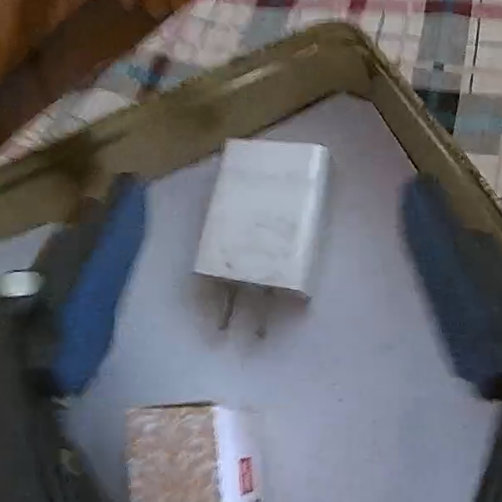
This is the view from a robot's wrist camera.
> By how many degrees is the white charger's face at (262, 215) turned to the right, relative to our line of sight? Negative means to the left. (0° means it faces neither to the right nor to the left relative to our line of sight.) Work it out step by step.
Normal (right, down, forward): [-0.28, -0.23, -0.93]
Result: -16
